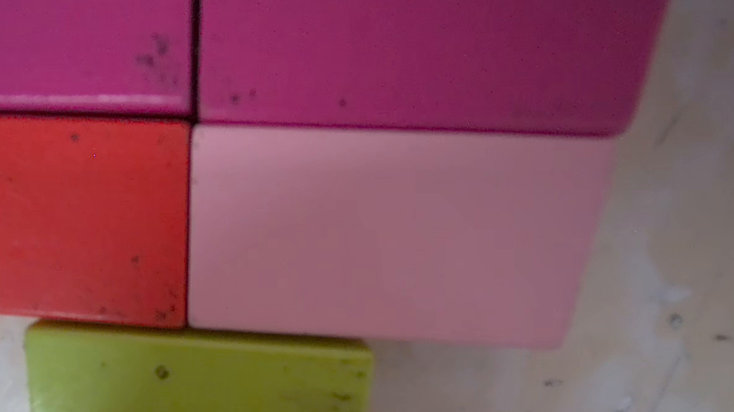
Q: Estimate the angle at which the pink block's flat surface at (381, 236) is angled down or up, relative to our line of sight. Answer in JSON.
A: {"direction": "down", "degrees": 6}
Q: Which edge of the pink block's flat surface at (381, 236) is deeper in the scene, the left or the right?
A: Right.
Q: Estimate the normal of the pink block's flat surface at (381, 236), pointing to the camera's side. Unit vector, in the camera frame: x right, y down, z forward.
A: [0.27, 0.04, -0.96]
